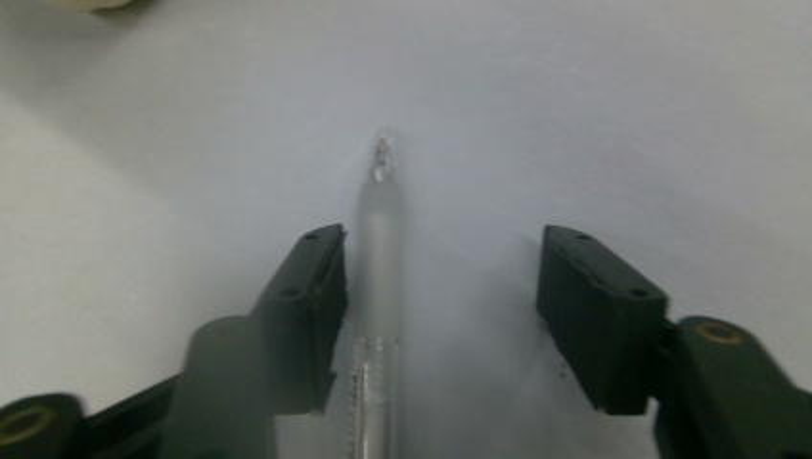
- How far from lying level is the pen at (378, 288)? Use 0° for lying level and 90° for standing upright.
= 6 degrees
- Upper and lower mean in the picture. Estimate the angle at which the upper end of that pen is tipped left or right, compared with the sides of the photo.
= right by 1 degree
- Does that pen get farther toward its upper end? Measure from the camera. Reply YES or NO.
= YES
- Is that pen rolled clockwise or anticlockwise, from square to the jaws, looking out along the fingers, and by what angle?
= 0 degrees
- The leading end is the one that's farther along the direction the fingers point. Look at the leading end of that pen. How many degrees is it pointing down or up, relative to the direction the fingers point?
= up by 55 degrees
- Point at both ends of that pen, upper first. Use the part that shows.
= (382, 134) and (374, 458)
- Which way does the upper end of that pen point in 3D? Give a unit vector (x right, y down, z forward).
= x=0.00, y=-0.96, z=0.28
